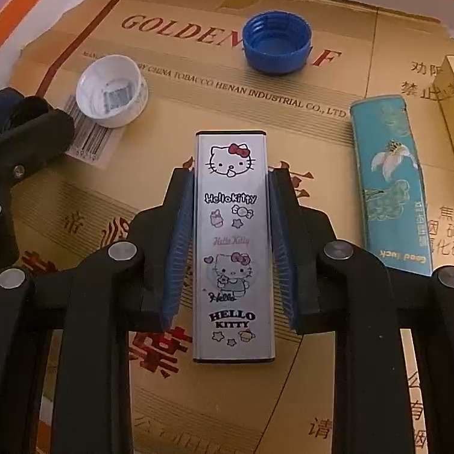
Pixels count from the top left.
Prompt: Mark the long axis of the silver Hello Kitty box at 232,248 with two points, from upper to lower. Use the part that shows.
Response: 228,130 and 237,364

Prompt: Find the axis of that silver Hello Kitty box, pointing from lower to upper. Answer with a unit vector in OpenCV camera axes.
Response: x=-0.03, y=-0.98, z=0.19

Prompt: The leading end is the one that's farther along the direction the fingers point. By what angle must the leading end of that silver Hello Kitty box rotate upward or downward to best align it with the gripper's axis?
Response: turn it downward by 42°

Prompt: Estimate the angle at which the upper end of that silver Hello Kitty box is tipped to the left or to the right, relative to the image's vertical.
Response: to the left by 2°

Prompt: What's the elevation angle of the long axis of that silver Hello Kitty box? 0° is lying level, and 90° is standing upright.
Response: 5°

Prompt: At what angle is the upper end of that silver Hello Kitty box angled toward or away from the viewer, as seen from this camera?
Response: away from the viewer by 9°

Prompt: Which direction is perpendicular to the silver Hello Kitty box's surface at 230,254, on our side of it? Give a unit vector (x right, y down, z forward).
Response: x=-0.06, y=-0.19, z=-0.98

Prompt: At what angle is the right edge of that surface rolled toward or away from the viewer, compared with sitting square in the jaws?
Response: toward the viewer by 3°

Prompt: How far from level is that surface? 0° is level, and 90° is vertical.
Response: 6°

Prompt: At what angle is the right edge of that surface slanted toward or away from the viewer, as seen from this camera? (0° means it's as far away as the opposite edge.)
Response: toward the viewer by 3°

